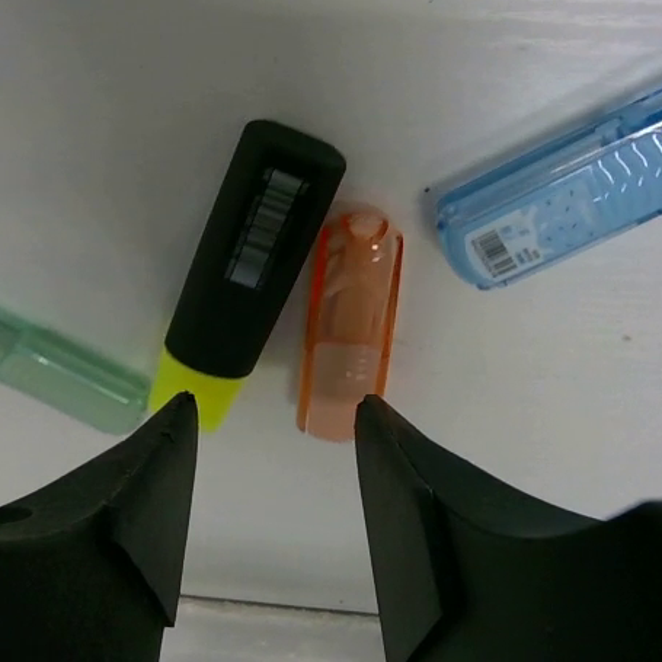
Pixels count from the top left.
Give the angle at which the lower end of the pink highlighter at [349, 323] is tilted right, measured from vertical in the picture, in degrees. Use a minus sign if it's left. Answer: -11
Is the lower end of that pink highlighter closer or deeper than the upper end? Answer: deeper
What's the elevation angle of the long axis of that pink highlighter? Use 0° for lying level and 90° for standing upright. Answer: 5 deg
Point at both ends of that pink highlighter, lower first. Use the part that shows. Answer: [325, 439] and [372, 207]
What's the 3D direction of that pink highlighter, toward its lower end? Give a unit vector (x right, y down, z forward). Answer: (-0.13, 0.76, 0.64)
